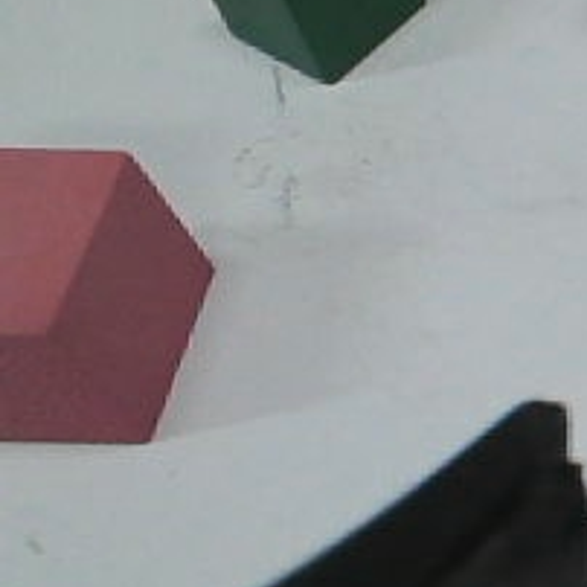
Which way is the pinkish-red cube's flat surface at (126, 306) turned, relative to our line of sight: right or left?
Right.

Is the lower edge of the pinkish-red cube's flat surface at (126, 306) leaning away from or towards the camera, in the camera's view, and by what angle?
3° away.

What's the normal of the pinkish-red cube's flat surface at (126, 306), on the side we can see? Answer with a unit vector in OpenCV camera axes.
[0.90, 0.02, -0.43]

